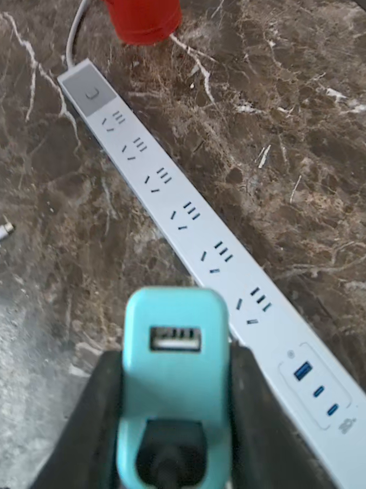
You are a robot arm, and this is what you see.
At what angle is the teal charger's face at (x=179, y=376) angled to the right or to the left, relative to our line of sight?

Left by 2°.

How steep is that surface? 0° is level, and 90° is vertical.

12°.

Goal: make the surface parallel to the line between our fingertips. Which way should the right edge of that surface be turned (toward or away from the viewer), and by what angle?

Turn it away from the viewer by 3°.

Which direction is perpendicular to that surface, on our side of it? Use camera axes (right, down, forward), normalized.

(-0.02, -0.20, -0.98)

